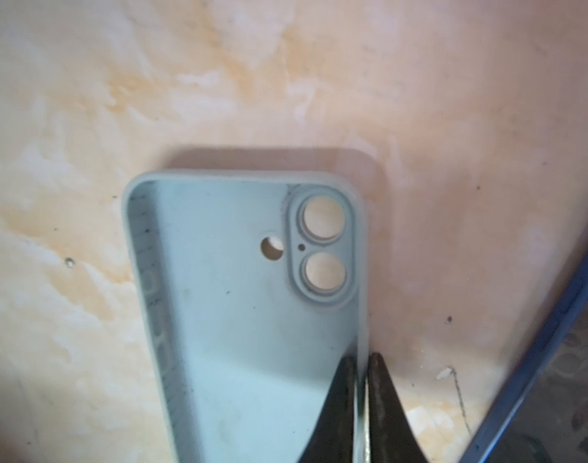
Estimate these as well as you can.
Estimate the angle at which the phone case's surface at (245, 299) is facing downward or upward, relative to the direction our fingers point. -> 12 degrees up
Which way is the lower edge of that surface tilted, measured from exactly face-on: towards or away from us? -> Away
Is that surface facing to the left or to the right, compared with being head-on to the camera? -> Left
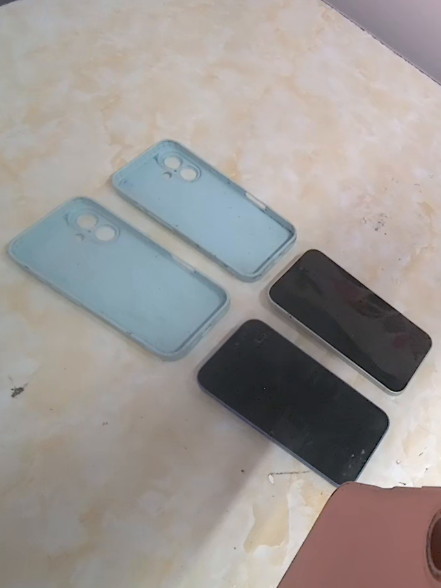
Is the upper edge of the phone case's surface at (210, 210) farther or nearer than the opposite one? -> Farther
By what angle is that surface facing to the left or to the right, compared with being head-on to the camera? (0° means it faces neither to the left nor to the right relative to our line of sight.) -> 3 degrees left
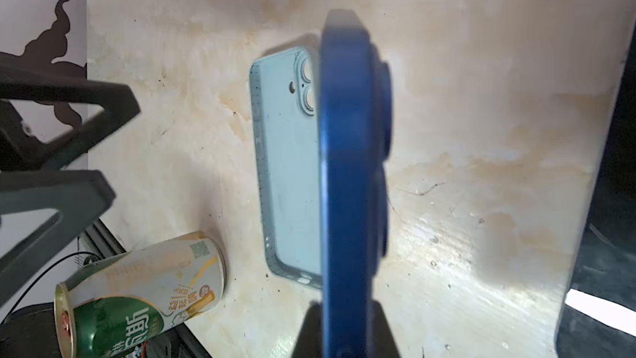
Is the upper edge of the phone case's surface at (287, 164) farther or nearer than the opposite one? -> Nearer
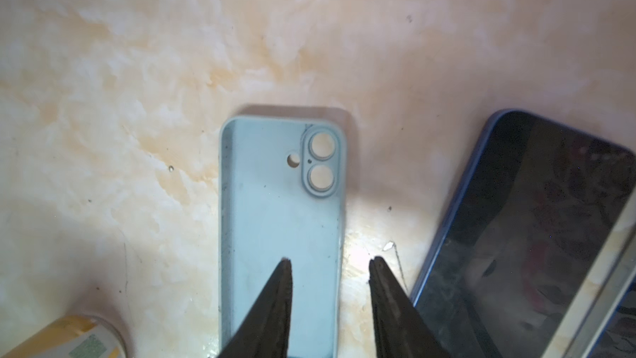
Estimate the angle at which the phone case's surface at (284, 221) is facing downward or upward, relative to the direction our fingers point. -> 21 degrees up
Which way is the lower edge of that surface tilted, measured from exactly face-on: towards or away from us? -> Away
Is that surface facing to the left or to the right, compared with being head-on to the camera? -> Left
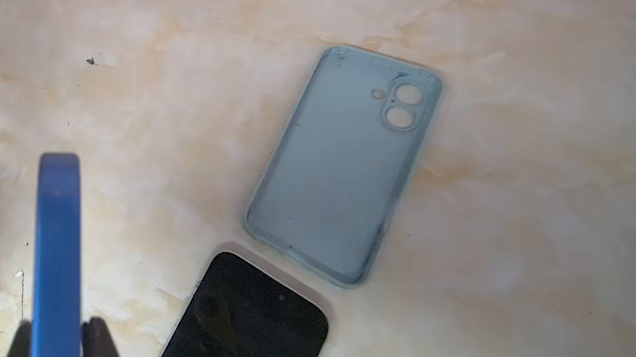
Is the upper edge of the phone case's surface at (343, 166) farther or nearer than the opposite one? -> Farther
